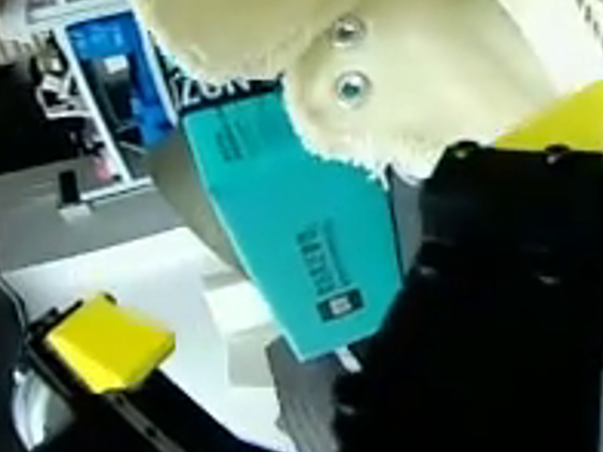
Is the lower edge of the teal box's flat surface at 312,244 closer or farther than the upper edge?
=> farther
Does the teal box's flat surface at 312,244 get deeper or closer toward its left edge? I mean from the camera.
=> closer
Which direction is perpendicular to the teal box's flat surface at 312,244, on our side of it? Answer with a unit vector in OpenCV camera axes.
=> [0.35, 0.75, -0.56]
